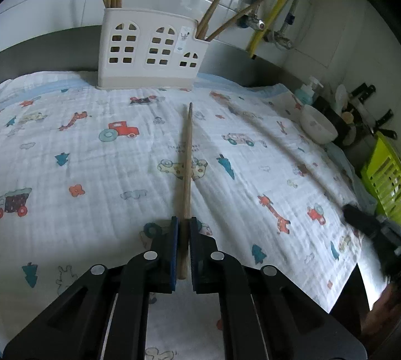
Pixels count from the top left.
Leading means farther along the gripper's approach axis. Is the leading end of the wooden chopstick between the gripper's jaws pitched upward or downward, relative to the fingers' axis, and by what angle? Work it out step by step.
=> Ends: upper (190, 102); lower (181, 279)
Axis, lower to upper (right, down, forward): (-0.01, -0.78, 0.63)
Fingers: (-0.10, -0.27, 0.96)
Result: 36° up.
